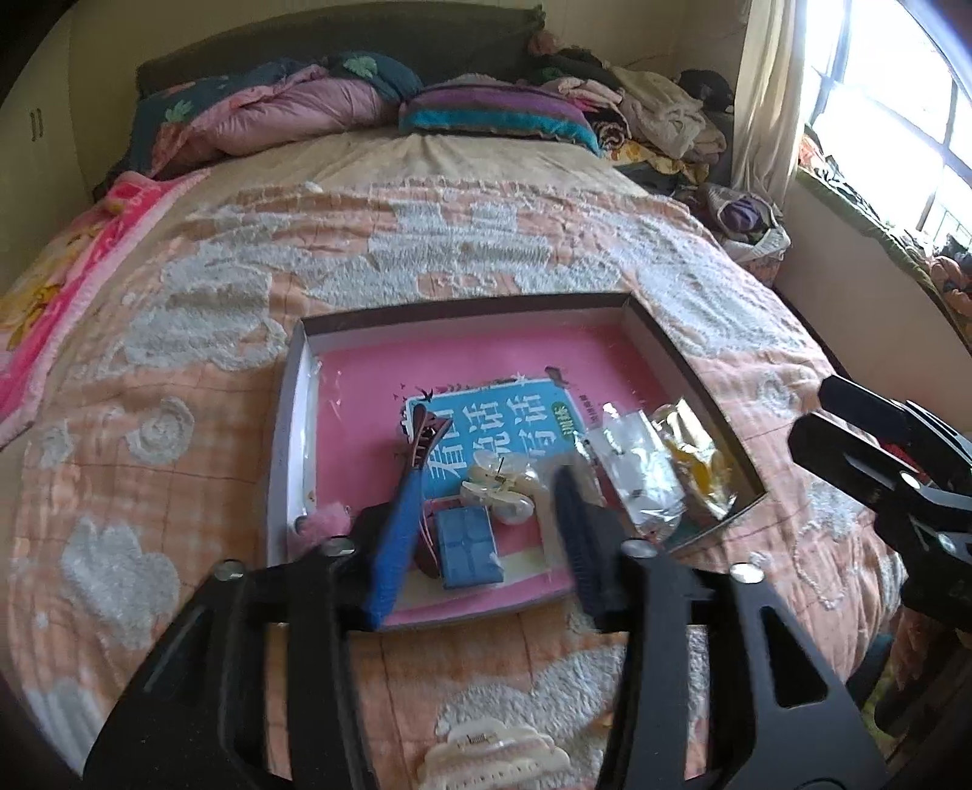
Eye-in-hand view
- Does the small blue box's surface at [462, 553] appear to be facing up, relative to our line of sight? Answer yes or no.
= yes
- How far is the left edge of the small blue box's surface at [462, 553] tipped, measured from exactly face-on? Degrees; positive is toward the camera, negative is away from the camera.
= 3
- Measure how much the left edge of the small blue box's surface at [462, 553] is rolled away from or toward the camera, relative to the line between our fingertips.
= 5° toward the camera
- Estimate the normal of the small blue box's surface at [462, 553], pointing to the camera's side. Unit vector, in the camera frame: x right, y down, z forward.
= [0.11, -0.58, -0.81]
